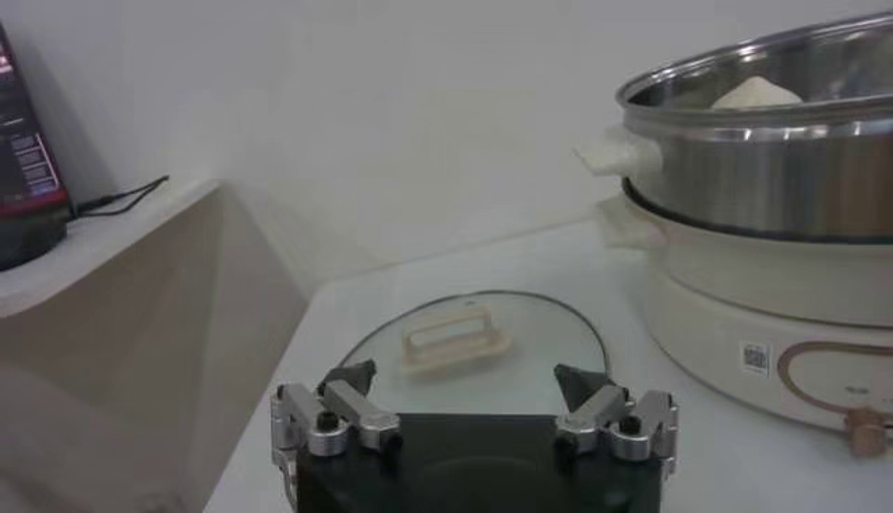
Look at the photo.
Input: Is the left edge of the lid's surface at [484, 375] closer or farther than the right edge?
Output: farther
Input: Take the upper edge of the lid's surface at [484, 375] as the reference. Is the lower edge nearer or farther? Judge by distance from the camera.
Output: nearer
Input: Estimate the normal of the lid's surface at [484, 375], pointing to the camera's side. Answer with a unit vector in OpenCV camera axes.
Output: x=-0.24, y=-0.85, z=-0.46
